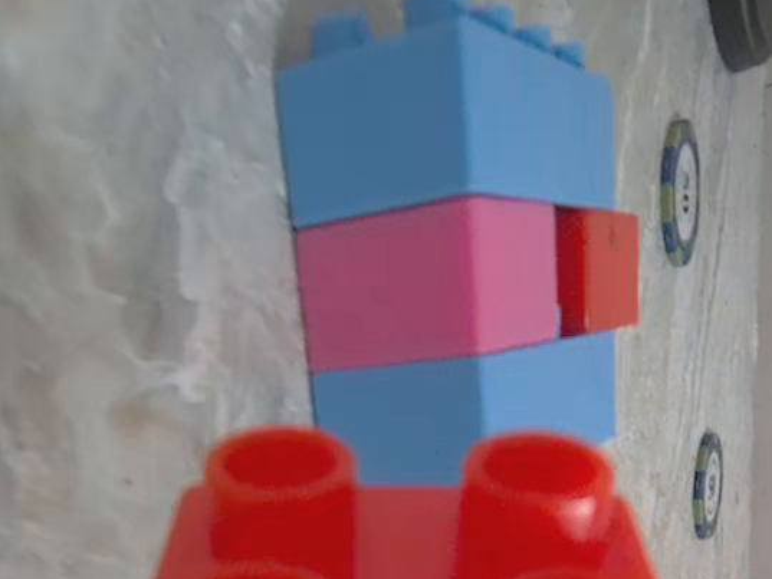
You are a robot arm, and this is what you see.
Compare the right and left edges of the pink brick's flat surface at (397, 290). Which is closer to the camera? right
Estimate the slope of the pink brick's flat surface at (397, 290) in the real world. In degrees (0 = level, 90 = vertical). 81 degrees
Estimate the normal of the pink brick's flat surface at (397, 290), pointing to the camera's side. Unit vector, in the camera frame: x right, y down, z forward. (-0.35, 0.03, -0.94)
